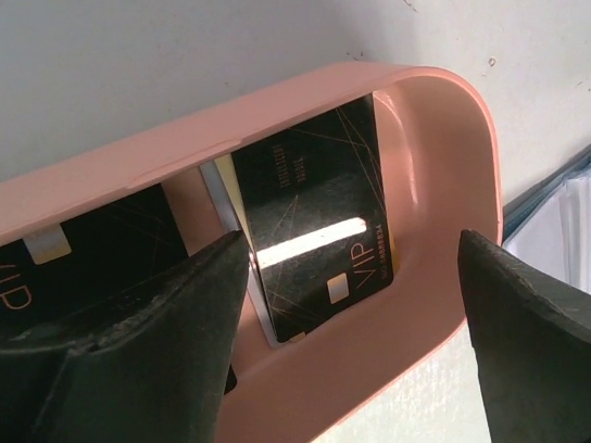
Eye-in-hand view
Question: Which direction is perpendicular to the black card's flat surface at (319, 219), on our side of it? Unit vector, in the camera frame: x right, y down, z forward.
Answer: x=0.48, y=0.33, z=-0.81

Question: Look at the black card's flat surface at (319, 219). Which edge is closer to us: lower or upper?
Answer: The upper edge.

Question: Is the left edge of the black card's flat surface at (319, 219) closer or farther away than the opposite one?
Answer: Closer.

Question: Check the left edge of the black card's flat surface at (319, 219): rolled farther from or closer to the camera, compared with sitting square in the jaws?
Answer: Closer to the camera.

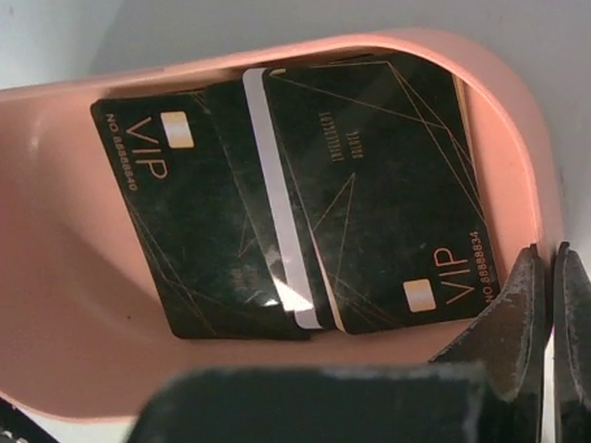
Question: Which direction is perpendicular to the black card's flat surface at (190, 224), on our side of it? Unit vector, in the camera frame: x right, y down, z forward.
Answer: x=-0.51, y=0.35, z=-0.79

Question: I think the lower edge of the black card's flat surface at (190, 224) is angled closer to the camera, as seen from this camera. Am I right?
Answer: No.

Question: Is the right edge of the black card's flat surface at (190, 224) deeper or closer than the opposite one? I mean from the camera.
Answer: Closer.

